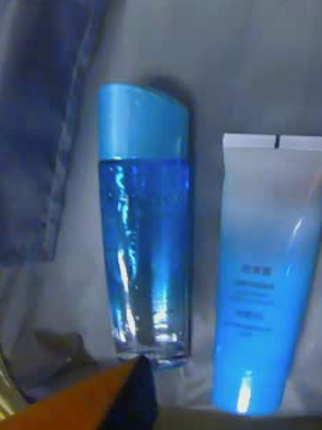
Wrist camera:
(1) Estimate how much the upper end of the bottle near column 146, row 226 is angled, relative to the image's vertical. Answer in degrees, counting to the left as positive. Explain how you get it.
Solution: Ends: upper column 146, row 84; lower column 154, row 367
Result: 2
